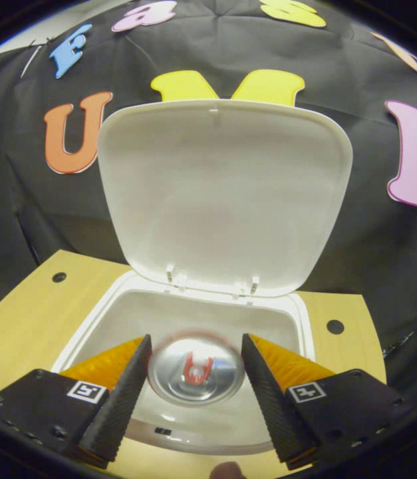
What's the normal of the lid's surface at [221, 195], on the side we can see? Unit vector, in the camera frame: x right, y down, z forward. [-0.12, 0.56, -0.82]
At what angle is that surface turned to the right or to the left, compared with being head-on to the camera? 4 degrees left
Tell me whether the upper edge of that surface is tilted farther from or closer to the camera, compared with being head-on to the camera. Closer
